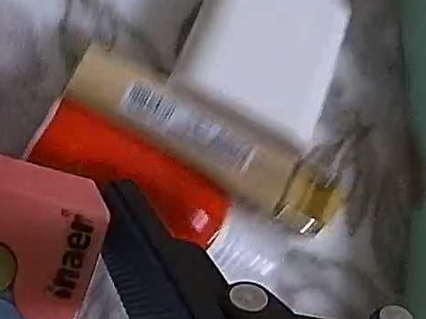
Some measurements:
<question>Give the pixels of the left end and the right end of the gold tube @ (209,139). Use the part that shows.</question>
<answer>(80,62) and (334,218)</answer>
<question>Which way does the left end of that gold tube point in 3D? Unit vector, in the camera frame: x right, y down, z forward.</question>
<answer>[-0.84, -0.51, -0.16]</answer>
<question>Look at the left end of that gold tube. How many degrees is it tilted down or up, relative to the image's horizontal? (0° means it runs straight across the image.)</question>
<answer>31 degrees up</answer>
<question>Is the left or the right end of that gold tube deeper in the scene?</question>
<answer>Right</answer>
